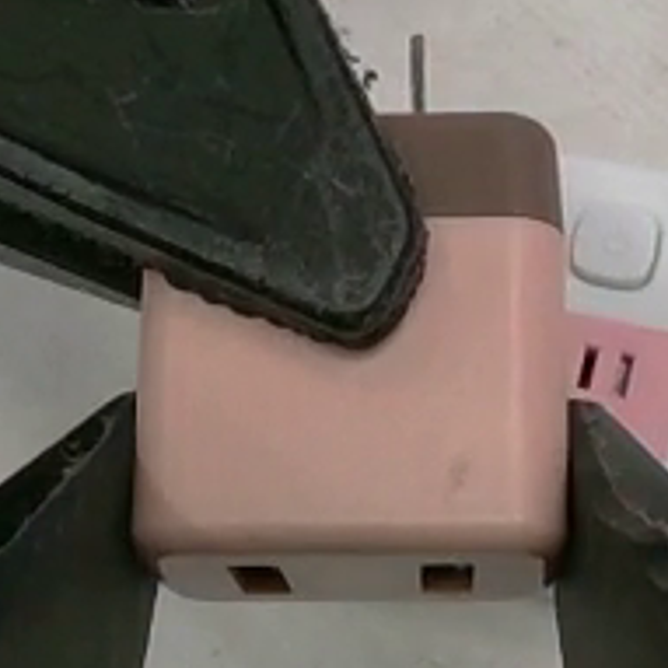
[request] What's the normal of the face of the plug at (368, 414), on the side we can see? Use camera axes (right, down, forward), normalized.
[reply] (-0.19, -0.23, -0.95)
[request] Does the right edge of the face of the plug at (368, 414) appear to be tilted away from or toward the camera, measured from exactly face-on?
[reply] toward
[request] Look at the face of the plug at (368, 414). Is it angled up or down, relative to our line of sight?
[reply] up
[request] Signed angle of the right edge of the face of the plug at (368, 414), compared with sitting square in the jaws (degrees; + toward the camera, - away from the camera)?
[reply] 8
